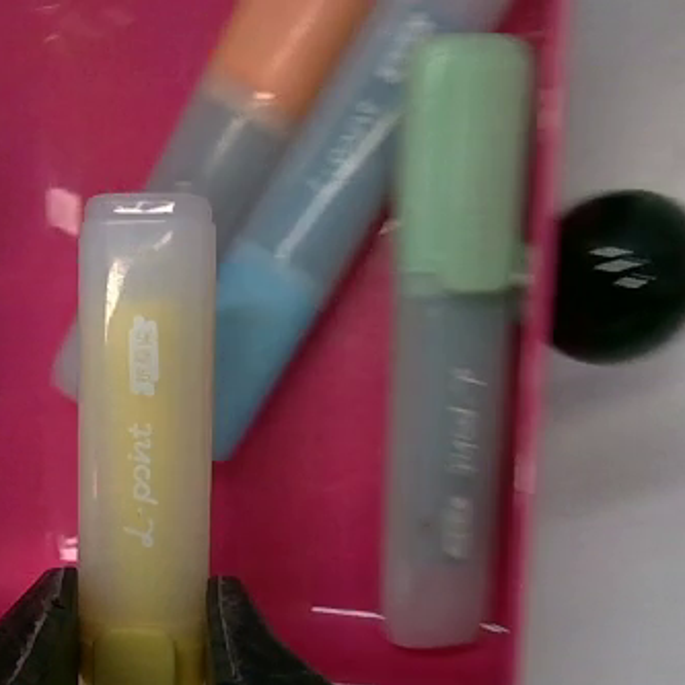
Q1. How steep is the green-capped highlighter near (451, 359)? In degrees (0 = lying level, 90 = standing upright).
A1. 7 deg

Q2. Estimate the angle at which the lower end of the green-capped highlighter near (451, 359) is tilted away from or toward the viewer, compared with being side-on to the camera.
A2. away by 7 deg

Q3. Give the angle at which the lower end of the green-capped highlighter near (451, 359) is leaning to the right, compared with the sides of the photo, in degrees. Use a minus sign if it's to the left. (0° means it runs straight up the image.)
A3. -3

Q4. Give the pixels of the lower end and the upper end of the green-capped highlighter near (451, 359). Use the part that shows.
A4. (433, 649) and (469, 33)

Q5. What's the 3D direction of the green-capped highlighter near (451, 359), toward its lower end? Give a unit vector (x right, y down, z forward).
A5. (0.00, 1.00, 0.09)

